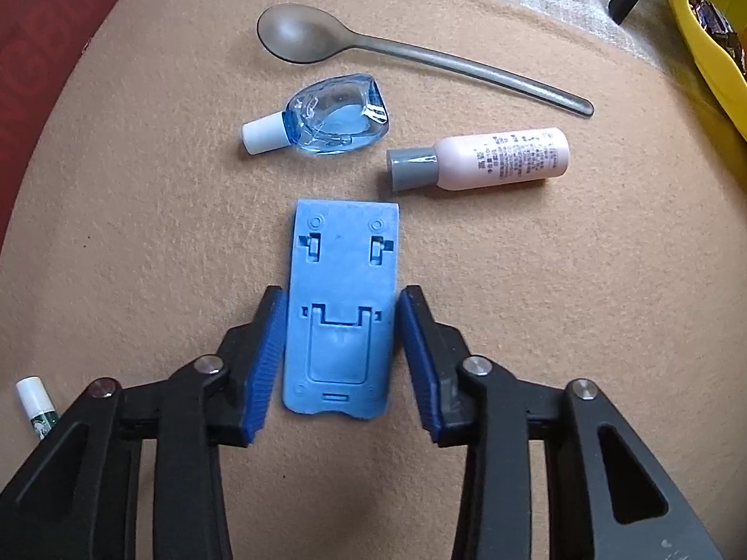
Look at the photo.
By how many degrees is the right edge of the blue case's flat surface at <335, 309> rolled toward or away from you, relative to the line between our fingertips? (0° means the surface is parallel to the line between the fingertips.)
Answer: 2° toward
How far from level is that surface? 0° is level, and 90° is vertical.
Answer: 4°
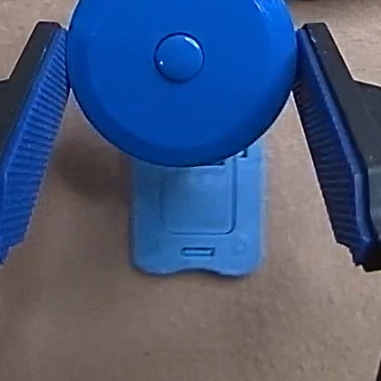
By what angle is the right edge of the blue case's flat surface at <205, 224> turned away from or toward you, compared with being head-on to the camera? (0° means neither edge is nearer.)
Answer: 2° toward
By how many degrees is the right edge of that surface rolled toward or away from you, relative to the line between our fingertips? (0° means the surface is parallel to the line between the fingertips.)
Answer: 5° toward
